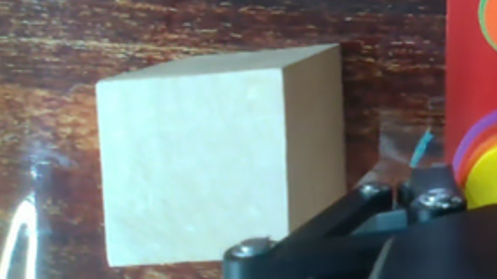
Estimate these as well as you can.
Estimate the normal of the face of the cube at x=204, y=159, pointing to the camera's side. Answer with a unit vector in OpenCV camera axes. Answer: (-0.38, 0.22, -0.90)
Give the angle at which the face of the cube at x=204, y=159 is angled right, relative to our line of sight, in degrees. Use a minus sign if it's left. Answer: -26
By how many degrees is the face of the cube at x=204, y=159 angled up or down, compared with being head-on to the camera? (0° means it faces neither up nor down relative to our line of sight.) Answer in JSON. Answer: {"direction": "down", "degrees": 15}
